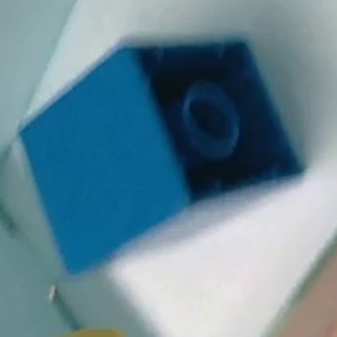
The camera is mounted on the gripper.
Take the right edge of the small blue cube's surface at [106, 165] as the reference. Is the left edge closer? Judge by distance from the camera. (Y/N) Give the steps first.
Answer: Normal (right, down, forward): x=-0.71, y=0.13, z=-0.69
Result: N
